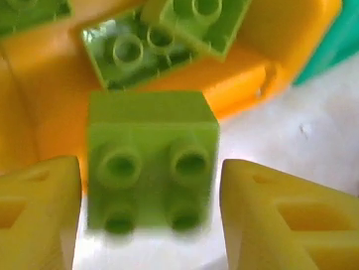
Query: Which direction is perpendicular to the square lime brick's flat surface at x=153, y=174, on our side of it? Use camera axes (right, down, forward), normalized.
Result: [0.13, 0.47, -0.87]
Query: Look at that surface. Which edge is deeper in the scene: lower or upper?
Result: the lower edge
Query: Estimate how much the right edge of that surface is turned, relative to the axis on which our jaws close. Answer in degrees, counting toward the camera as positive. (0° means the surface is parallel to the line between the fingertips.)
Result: -4
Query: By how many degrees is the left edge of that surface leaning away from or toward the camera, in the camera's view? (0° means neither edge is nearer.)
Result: 5° toward the camera
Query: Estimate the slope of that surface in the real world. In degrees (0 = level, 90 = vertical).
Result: 18°
